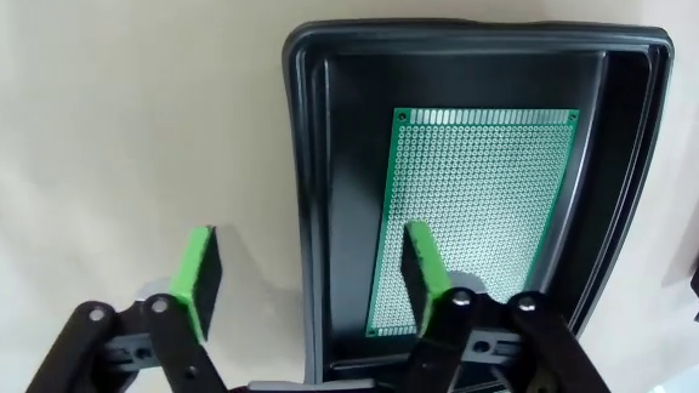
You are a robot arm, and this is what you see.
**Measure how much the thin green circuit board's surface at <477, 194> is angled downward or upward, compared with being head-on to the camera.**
Down by 35 degrees.

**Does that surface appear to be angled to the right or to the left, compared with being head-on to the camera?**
Right.

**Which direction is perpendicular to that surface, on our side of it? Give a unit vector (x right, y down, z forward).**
(0.11, 0.54, -0.83)

